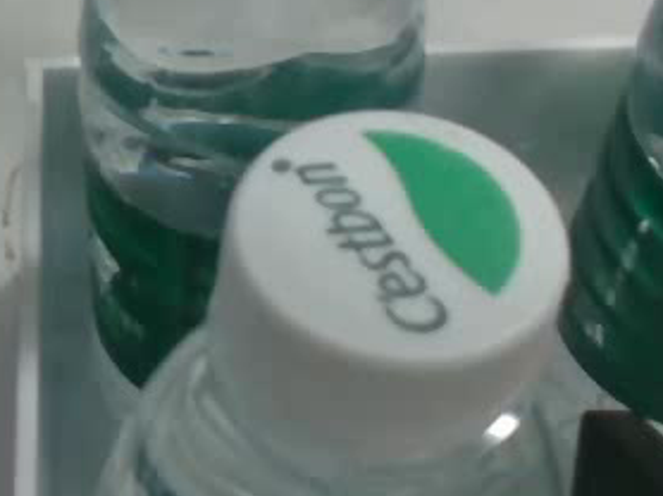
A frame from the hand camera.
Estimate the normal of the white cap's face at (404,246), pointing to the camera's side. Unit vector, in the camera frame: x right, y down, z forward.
(0.05, -0.58, -0.82)
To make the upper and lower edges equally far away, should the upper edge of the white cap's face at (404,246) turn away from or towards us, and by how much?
turn it 35 deg towards us
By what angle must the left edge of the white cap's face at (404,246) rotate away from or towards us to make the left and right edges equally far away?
turn it 6 deg away from us
